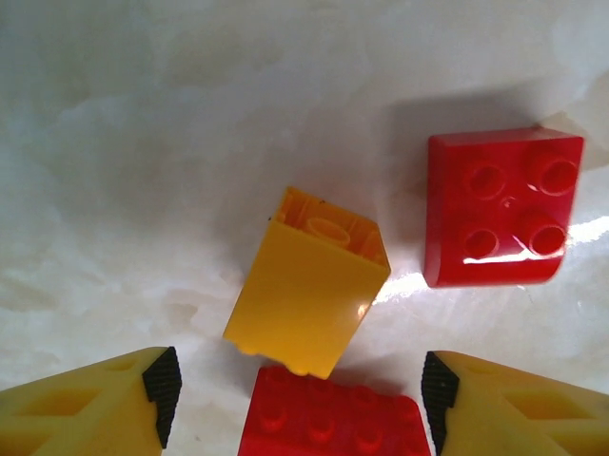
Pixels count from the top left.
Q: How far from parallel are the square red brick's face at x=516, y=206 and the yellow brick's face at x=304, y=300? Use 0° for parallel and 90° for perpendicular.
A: 4 degrees
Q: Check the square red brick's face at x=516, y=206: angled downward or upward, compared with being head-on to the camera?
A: down
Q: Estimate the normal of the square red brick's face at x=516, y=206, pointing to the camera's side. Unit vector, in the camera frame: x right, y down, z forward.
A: x=-0.06, y=0.36, z=-0.93
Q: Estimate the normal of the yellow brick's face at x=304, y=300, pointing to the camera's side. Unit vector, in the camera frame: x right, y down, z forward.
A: x=-0.12, y=0.34, z=-0.93
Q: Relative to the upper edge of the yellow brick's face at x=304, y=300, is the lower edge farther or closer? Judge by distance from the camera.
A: farther
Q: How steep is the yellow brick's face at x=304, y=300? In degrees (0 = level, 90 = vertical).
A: 3 degrees
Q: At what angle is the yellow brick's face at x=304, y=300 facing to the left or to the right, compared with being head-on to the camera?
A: left by 8 degrees
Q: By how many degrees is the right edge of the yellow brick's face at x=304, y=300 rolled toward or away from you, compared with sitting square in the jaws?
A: toward by 7 degrees
